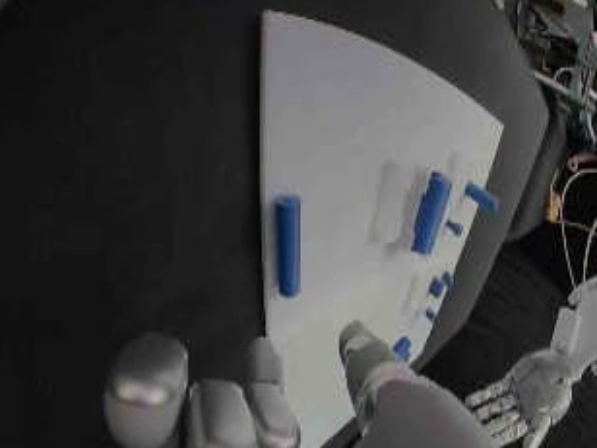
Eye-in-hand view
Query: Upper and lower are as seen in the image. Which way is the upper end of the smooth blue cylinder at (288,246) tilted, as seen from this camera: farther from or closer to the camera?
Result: Closer to the camera
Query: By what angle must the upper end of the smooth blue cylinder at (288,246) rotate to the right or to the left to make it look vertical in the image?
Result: Turn it 1 degree to the right
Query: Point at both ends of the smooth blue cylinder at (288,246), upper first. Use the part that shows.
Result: (287,196) and (289,295)
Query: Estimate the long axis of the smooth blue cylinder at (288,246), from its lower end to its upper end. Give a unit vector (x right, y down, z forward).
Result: (0.01, -0.92, -0.40)
